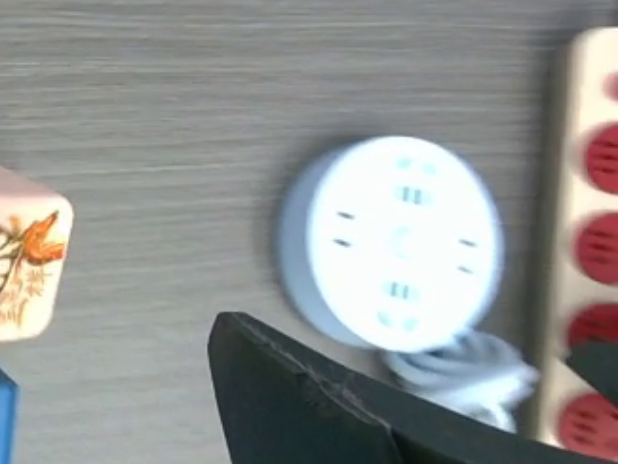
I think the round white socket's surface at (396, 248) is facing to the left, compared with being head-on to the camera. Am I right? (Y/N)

N

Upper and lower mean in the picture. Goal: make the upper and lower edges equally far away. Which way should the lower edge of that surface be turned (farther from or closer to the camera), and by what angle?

Turn it 3 deg farther from the camera.

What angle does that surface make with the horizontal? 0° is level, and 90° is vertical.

5 deg.

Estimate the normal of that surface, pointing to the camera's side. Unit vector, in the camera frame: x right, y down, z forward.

x=0.54, y=-0.07, z=-0.84

